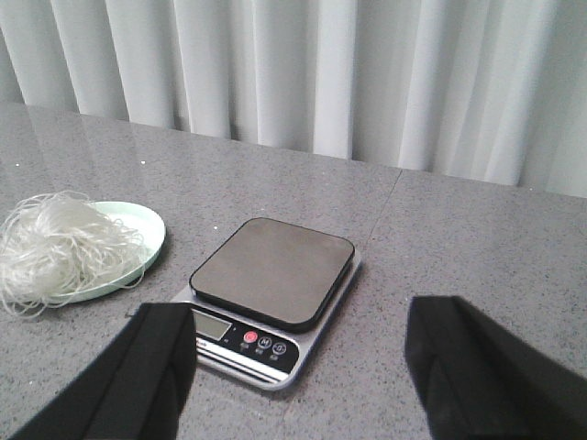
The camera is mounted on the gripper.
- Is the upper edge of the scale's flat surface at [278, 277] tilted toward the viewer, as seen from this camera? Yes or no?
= no
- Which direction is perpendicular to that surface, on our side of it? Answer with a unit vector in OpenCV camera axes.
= x=-0.01, y=-0.83, z=-0.56
